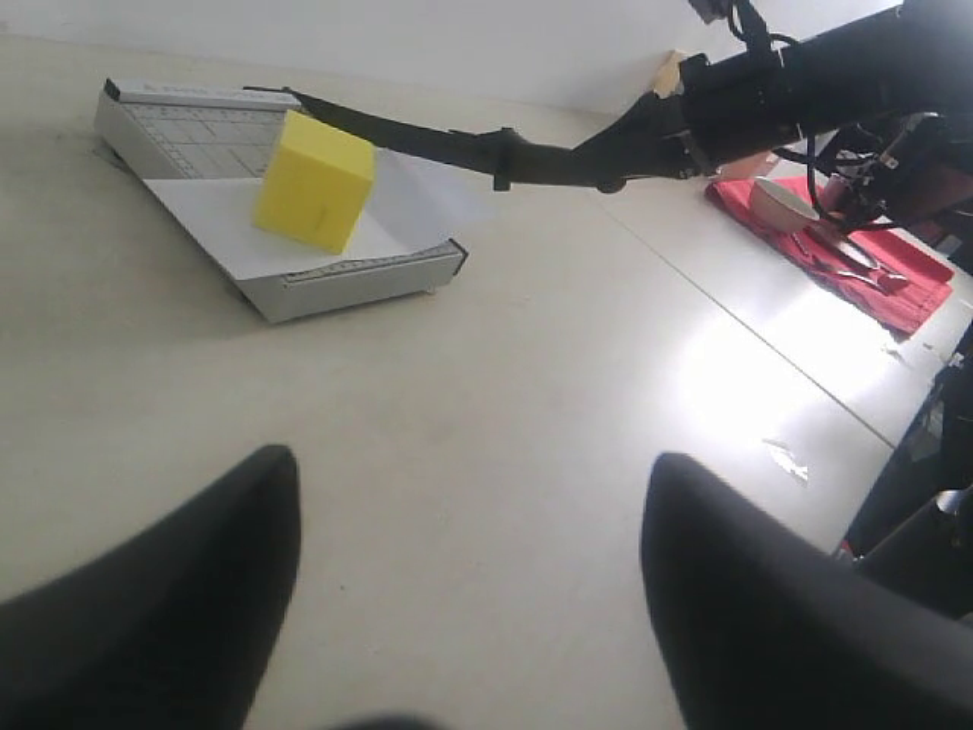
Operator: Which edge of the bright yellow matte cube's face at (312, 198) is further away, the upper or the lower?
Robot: the lower edge
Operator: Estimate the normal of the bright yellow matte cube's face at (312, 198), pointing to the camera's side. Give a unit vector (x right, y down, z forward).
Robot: [0.11, 0.64, -0.76]
